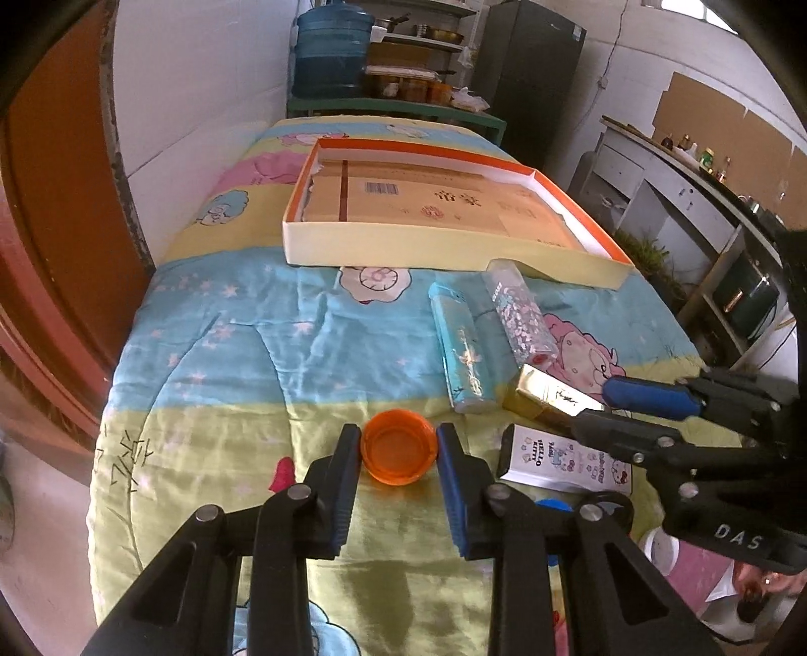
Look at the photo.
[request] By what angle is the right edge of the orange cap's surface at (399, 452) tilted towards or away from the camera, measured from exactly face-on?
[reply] 1° away
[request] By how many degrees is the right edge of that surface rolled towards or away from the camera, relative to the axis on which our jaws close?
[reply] 0°
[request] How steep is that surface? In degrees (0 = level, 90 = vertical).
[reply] 18°
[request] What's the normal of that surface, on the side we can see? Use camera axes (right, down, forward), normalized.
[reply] (0.02, -0.44, -0.90)
